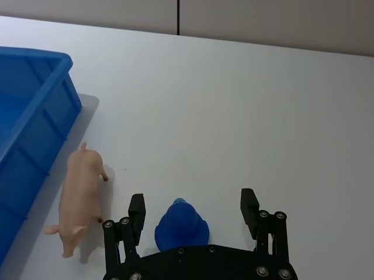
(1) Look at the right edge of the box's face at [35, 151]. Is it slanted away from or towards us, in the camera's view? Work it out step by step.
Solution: Normal (right, down, forward): (0.99, 0.15, 0.03)
Result: away from us
